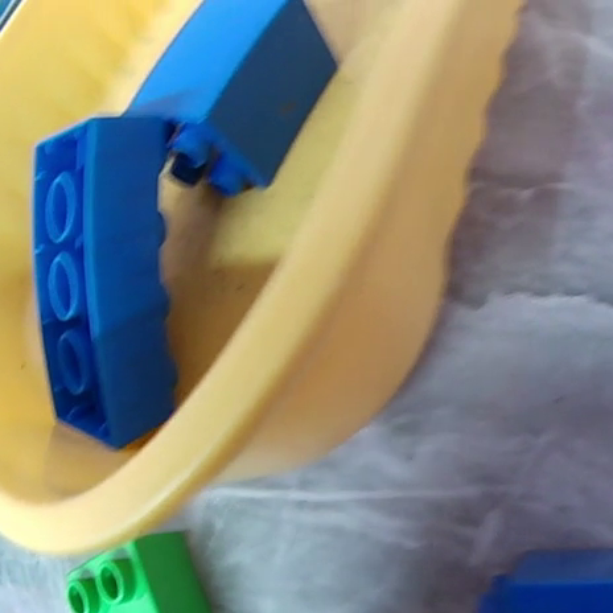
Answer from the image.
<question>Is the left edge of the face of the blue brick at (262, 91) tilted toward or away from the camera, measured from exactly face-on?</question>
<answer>toward the camera</answer>
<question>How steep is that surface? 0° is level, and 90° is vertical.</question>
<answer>88 degrees</answer>
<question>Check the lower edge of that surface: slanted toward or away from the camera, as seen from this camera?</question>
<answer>away from the camera</answer>
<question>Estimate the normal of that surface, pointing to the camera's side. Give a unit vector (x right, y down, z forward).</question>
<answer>x=0.83, y=0.27, z=-0.49</answer>
